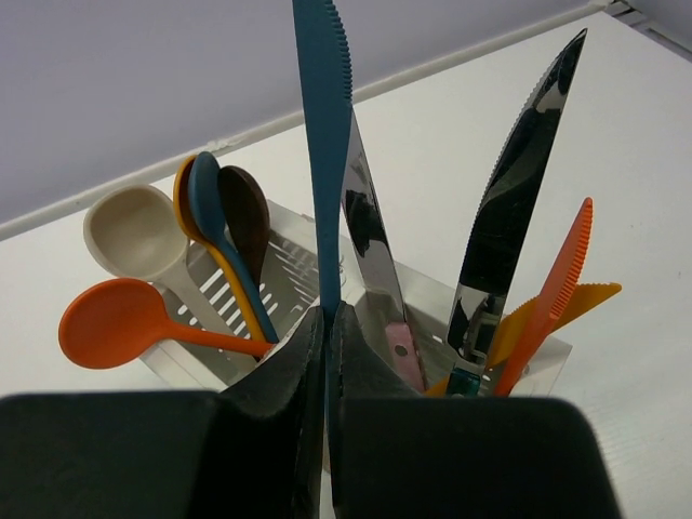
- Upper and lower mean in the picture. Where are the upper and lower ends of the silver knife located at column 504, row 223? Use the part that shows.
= column 565, row 27 and column 449, row 393
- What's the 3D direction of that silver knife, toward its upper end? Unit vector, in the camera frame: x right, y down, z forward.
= [0.10, -0.86, -0.49]
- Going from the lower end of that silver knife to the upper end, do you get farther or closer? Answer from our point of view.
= Closer
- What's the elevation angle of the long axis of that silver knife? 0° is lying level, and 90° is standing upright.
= 60 degrees
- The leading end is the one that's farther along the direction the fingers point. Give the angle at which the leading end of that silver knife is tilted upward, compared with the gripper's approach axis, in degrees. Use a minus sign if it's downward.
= 70
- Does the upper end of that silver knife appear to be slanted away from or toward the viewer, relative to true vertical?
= Away from the viewer
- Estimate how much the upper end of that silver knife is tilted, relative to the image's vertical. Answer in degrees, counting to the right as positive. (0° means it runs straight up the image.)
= 18
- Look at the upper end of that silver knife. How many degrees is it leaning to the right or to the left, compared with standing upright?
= To the right by 11 degrees
